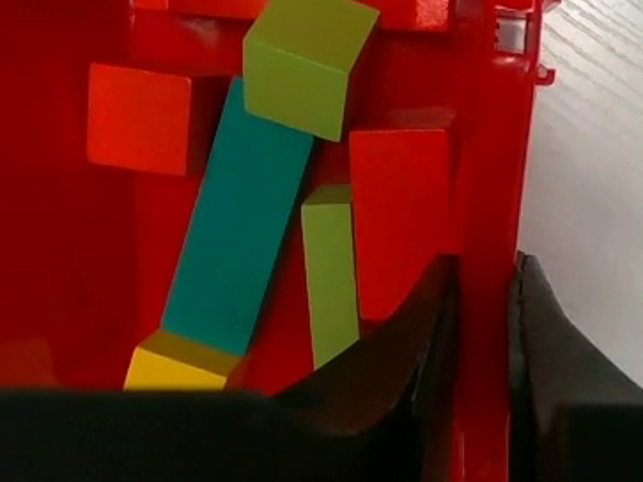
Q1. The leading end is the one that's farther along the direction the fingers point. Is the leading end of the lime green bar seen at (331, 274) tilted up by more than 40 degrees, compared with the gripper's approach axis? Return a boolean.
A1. True

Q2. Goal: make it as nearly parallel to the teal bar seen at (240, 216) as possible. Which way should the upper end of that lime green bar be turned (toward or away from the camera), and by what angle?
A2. 0 degrees.

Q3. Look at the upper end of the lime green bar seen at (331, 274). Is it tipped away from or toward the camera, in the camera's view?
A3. Toward the camera.

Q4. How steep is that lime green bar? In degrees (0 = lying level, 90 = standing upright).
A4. 4 degrees.

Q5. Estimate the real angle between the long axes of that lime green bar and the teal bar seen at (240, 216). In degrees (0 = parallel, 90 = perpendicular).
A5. 21 degrees.

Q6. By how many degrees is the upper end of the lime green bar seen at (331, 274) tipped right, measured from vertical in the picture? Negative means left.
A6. -4

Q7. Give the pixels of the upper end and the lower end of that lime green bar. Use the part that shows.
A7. (324, 185) and (337, 365)

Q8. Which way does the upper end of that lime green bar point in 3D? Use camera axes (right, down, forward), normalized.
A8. (-0.08, -0.94, -0.33)

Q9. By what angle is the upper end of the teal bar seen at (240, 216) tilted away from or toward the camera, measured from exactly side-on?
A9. 20 degrees toward the camera.

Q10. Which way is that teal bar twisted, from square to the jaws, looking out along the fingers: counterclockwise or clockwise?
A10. Clockwise.

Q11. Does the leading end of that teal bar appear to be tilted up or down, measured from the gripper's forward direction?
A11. Up.

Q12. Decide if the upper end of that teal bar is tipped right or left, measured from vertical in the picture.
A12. Right.

